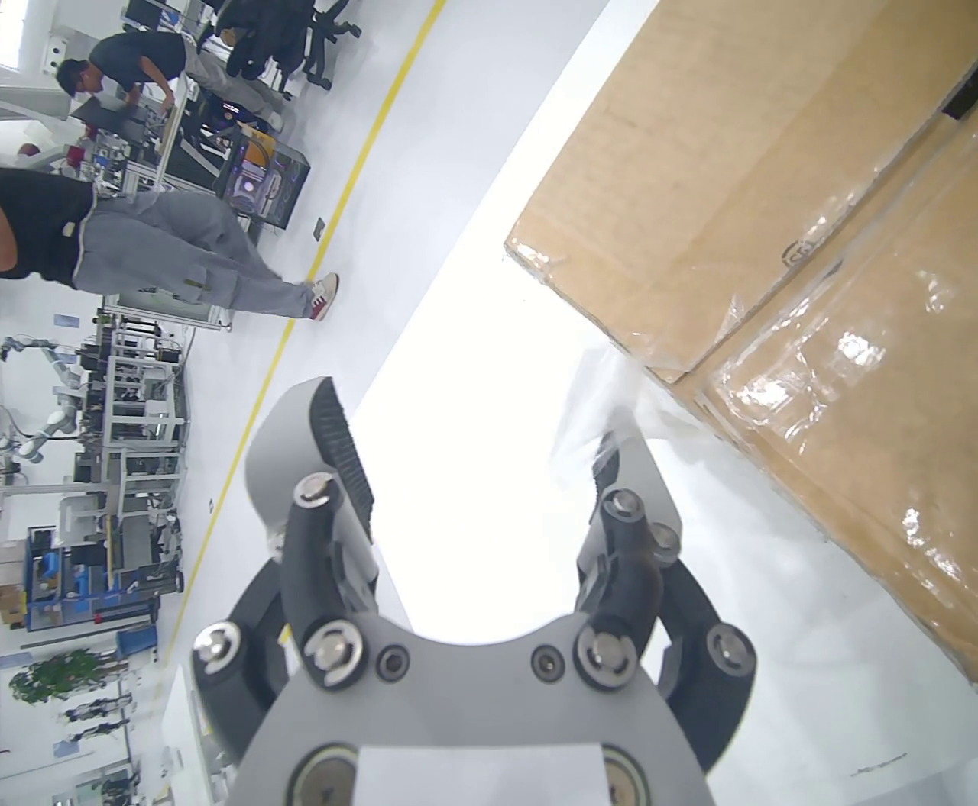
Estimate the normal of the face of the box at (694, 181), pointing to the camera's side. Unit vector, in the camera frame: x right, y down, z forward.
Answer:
(-0.63, -0.06, -0.78)
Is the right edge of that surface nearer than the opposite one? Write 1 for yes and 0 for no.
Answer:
1
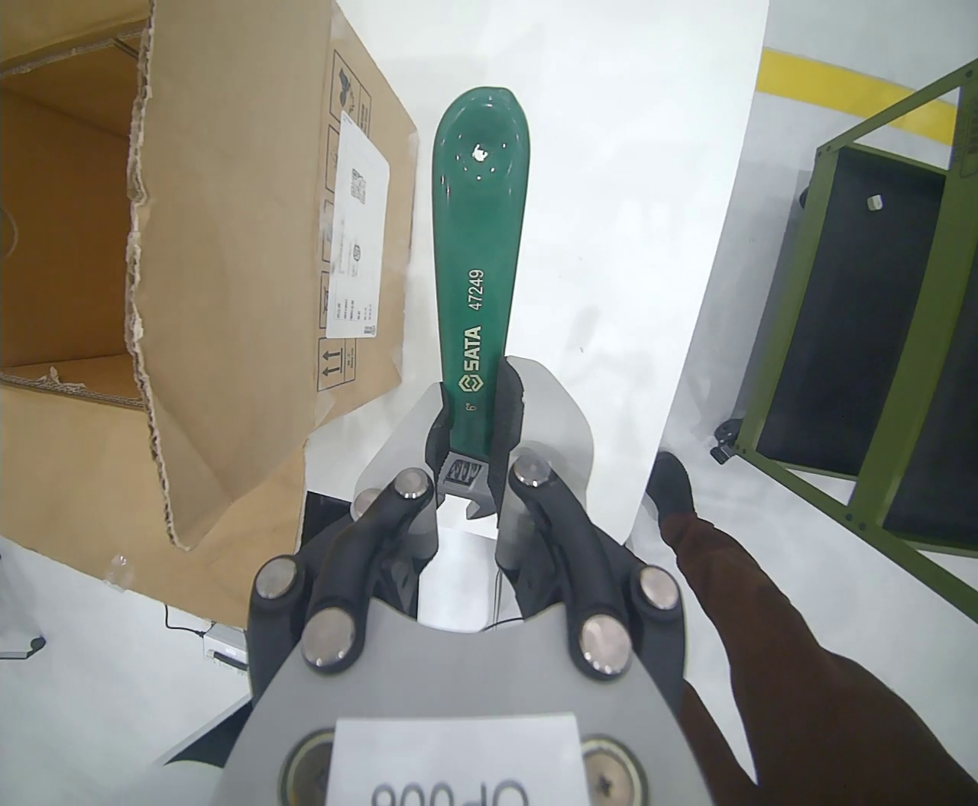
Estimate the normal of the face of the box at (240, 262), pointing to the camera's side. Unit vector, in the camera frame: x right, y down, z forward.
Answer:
(1.00, 0.10, -0.02)
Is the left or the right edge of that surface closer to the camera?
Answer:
left
